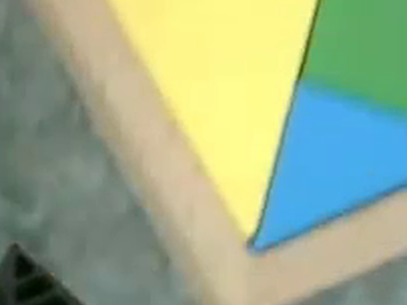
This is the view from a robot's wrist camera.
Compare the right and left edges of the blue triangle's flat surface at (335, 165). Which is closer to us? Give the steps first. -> Normal (right, down, forward): (0.45, -0.14, -0.88)
Result: Left
